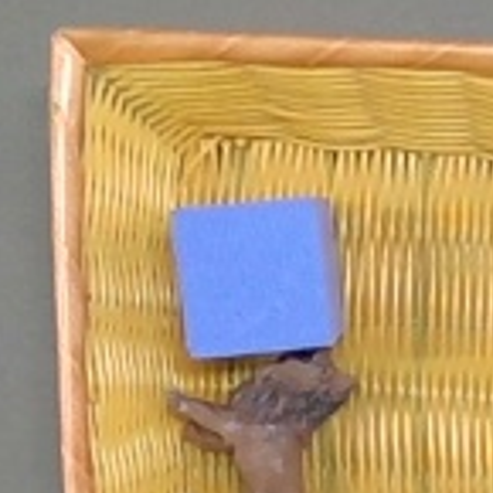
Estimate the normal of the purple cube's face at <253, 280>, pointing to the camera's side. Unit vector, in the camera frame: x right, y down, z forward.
x=-0.18, y=-0.07, z=-0.98
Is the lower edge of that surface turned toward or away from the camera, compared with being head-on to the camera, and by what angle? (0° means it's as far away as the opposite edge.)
3 degrees toward
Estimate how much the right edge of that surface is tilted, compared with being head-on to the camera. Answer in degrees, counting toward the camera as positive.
10
